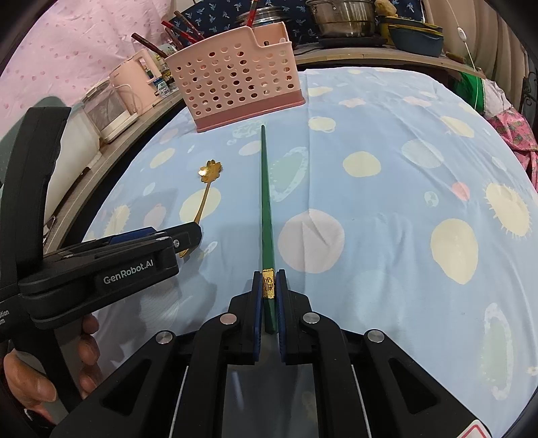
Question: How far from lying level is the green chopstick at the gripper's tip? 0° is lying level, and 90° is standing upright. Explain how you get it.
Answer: Ends: lower (x=271, y=334); upper (x=262, y=125)
Axis, upper to lower (right, down, forward): x=0.04, y=0.75, z=-0.66
Up: x=-0.28, y=-0.60, z=-0.75
Result: 2 degrees

